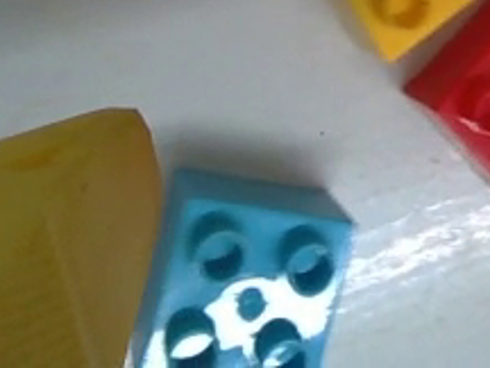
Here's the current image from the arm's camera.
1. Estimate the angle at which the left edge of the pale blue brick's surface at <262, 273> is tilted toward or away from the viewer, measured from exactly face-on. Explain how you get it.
Normal (right, down, forward): [0.18, 0.23, -0.96]
Result: 12 degrees toward the viewer
